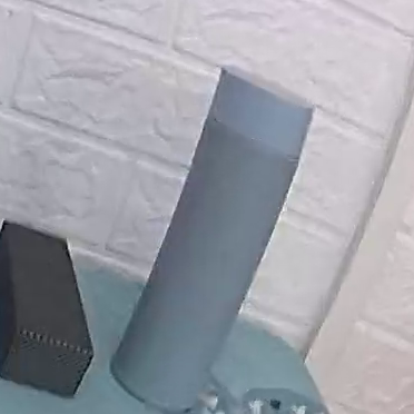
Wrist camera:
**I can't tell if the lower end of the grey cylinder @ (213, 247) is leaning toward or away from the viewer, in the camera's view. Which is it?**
Away from the viewer.

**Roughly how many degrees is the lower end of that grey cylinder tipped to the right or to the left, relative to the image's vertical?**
To the left by 22 deg.

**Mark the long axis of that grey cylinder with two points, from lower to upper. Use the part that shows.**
(142, 400) and (270, 88)

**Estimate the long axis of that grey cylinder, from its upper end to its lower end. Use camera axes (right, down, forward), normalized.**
x=-0.39, y=0.89, z=0.23

